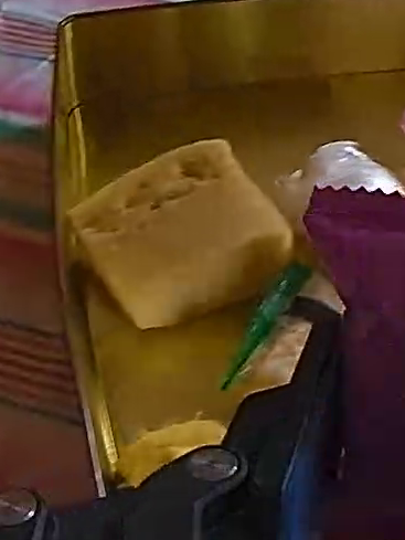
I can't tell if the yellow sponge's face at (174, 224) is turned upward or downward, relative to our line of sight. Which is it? Upward
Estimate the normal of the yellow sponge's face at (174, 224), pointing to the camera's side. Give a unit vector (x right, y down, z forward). [-0.14, -0.56, -0.82]
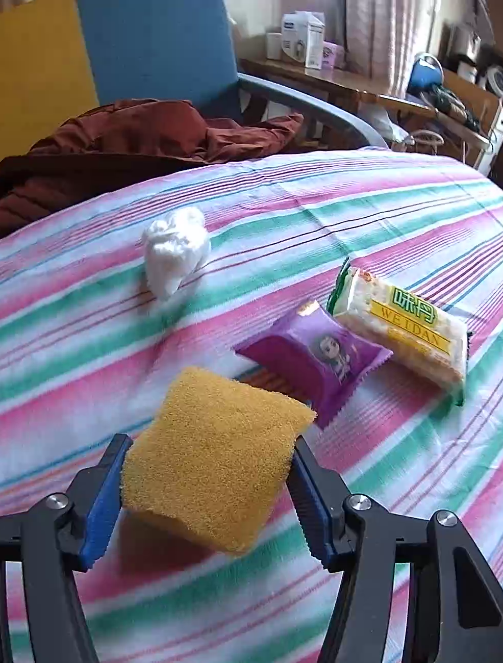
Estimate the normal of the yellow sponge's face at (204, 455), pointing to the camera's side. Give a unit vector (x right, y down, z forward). [0.13, -0.60, -0.79]
